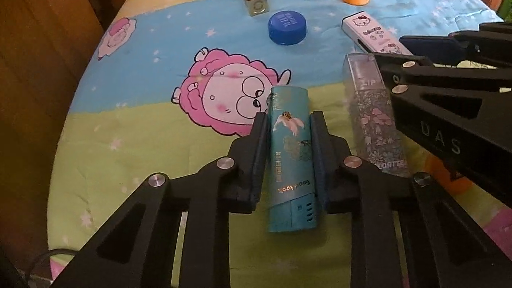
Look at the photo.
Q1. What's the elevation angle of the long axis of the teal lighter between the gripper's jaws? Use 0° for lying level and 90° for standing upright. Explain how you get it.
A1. Ends: upper column 289, row 85; lower column 293, row 231
Axis, lower to upper (right, down, forward): x=0.06, y=-0.92, z=0.38
Up: x=-0.13, y=-0.39, z=-0.91
Result: 0°

